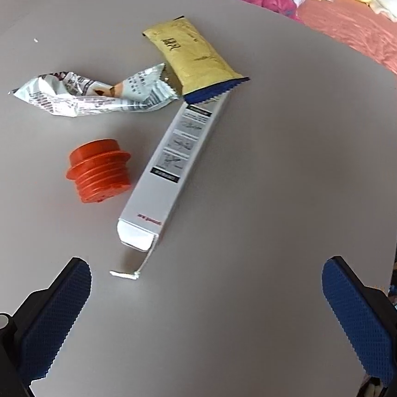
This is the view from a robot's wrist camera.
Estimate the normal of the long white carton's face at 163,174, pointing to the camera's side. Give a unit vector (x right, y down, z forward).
[0.09, -0.38, -0.92]
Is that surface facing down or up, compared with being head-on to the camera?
up
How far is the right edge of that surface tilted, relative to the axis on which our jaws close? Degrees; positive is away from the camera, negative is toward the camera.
6
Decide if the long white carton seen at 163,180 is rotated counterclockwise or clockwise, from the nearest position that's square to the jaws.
clockwise
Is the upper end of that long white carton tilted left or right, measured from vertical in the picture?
right
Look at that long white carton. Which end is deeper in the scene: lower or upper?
upper
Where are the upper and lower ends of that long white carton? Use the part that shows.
214,85 and 116,276
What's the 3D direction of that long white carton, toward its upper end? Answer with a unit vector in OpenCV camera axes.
[0.37, -0.85, 0.37]
